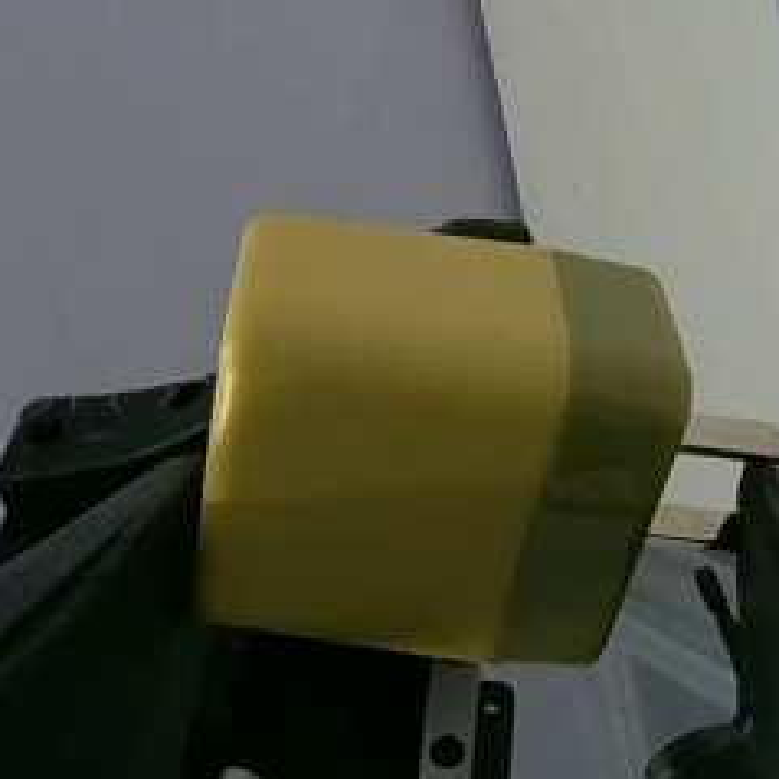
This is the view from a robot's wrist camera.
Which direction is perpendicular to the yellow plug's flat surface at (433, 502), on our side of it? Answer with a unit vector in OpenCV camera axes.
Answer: x=-0.07, y=0.52, z=-0.85
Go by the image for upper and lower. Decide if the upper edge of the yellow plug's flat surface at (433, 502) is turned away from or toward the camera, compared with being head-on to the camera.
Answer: Toward
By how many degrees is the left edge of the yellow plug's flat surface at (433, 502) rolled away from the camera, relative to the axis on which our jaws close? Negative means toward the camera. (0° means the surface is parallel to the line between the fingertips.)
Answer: -1
